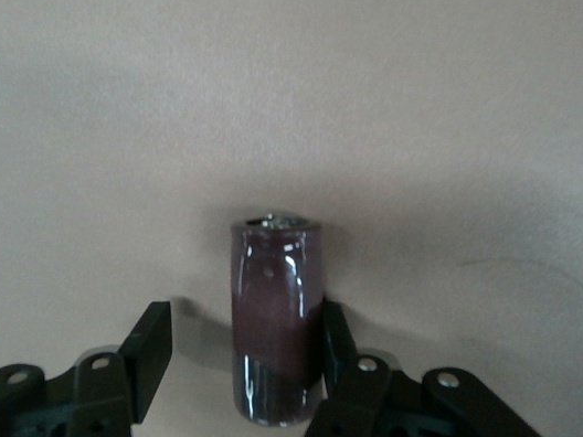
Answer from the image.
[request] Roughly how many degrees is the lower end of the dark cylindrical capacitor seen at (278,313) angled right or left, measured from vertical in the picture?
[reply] 2 degrees left
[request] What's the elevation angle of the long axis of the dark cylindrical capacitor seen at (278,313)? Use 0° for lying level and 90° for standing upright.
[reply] 0 degrees
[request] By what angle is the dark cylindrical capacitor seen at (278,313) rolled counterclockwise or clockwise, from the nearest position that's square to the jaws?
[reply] 3 degrees clockwise
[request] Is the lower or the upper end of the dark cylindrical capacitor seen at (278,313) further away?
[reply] the lower end
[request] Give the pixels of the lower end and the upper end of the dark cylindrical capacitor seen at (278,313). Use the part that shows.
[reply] (273,426) and (282,215)
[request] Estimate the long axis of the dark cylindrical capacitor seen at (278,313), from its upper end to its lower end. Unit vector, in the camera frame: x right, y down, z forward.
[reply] (-0.04, 0.99, 0.13)
